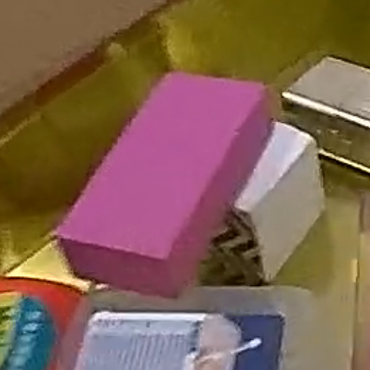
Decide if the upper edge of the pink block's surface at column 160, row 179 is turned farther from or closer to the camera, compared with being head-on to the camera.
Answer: Farther.
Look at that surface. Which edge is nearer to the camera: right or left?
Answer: The right edge.
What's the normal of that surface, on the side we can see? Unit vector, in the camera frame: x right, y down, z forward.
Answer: [-0.27, -0.67, -0.69]
